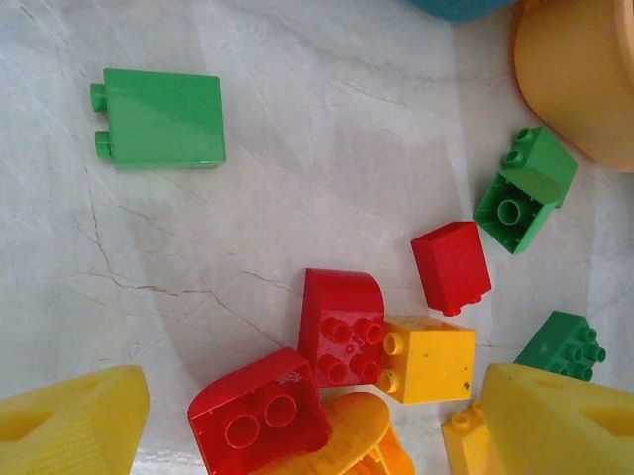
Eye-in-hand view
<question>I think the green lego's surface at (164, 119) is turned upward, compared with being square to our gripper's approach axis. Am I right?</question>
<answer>yep</answer>
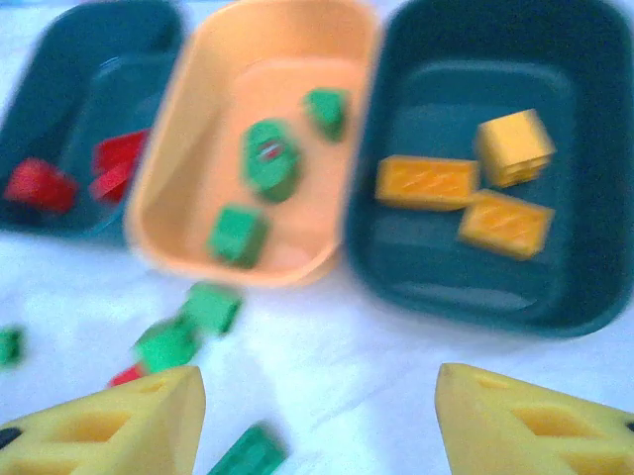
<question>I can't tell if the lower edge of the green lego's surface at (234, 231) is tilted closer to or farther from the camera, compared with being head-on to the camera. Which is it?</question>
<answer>closer to the camera</answer>
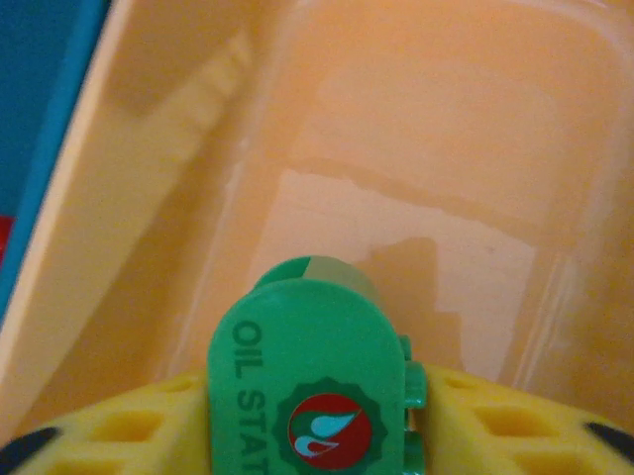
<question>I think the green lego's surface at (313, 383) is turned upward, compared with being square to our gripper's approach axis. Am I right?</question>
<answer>yep</answer>
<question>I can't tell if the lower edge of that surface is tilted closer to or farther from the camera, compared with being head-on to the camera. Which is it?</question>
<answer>farther from the camera</answer>
